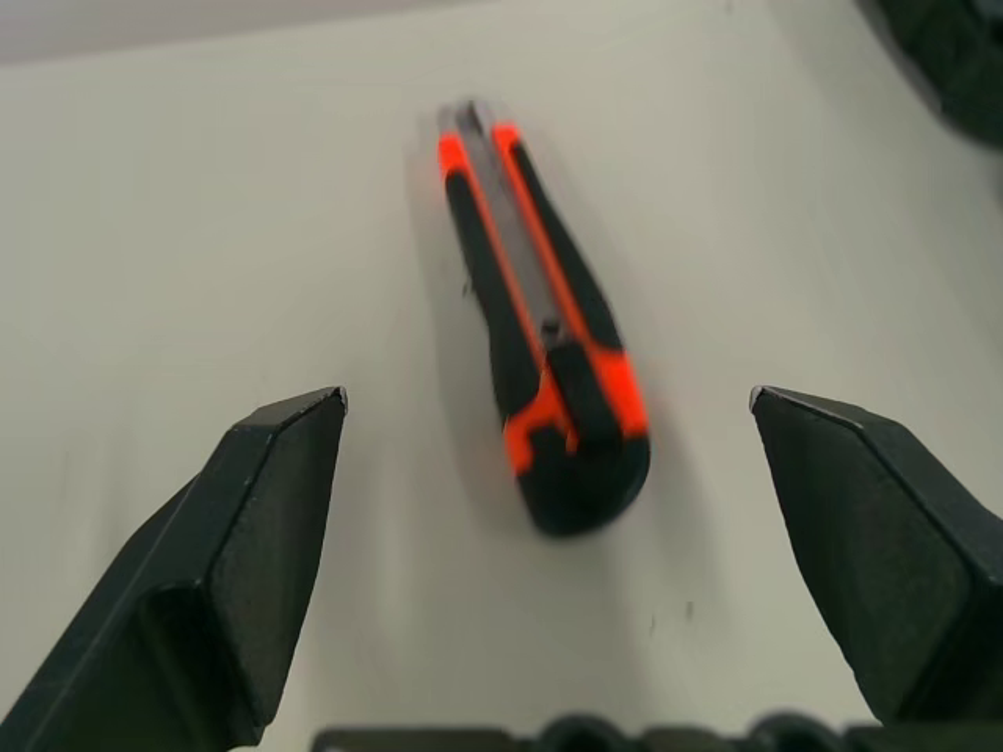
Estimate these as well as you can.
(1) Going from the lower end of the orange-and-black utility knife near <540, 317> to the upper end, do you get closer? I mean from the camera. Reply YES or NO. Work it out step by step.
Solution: Ends: upper <463, 101>; lower <612, 523>
Axis, lower to upper (right, down, forward): x=-0.26, y=-0.86, z=0.45
Result: NO
